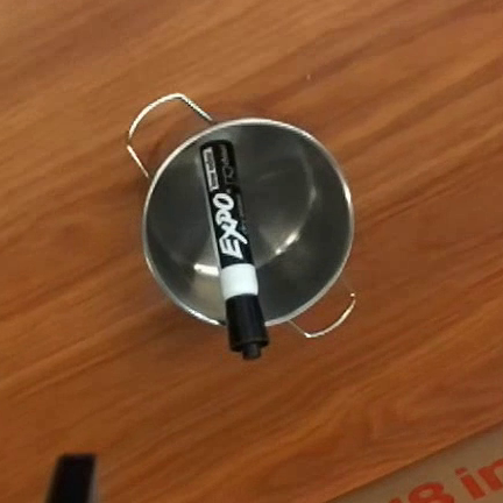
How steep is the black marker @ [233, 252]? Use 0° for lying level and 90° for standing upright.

36°

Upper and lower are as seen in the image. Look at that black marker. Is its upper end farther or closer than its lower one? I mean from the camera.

farther

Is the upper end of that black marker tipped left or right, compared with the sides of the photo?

left

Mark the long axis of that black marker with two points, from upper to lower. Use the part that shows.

[214, 140] and [252, 359]

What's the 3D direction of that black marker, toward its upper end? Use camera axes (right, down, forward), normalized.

x=-0.18, y=-0.93, z=0.32

